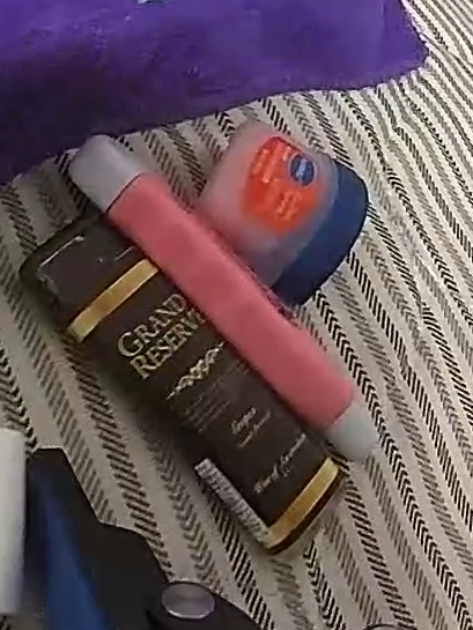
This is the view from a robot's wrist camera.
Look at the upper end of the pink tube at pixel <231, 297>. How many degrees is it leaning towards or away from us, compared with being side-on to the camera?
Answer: towards us by 3°
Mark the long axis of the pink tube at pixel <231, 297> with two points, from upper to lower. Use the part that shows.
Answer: <80, 148> and <371, 455>
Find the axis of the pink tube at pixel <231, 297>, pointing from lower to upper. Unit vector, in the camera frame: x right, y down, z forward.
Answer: x=-0.70, y=-0.71, z=-0.07
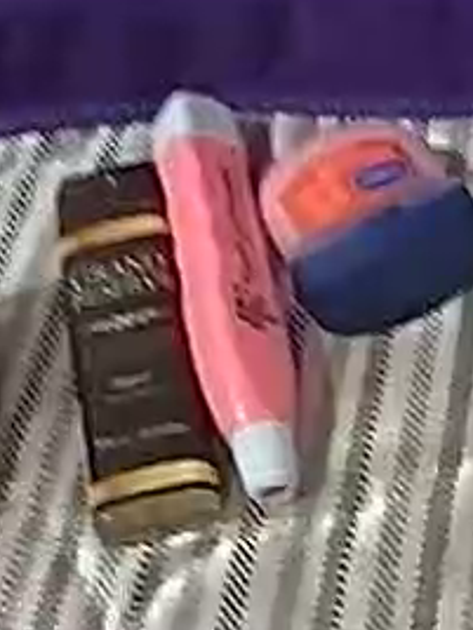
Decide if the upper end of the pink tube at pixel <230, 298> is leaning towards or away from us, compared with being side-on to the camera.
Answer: away from us
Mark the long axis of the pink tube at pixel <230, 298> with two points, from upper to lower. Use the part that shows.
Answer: <189, 90> and <275, 504>
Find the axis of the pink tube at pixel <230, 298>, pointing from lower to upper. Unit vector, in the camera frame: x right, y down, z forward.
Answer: x=-0.17, y=-0.81, z=0.56
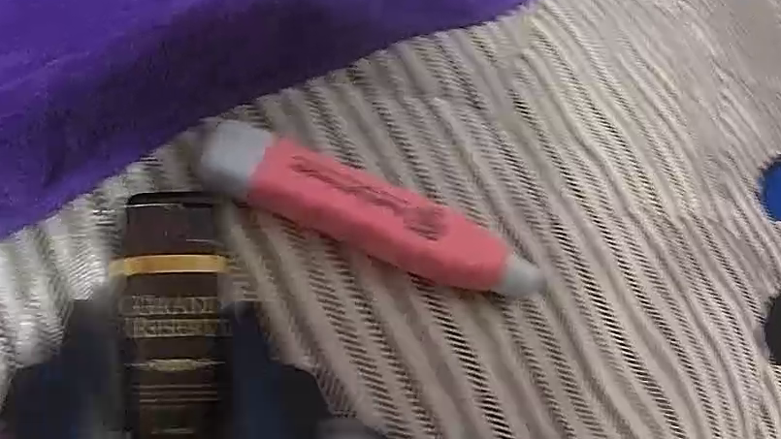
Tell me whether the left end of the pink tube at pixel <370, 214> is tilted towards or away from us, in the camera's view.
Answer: towards us
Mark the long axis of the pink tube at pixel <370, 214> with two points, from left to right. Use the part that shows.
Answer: <198, 140> and <539, 291>
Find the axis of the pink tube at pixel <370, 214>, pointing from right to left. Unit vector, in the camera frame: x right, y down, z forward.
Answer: x=-0.90, y=-0.39, z=-0.21
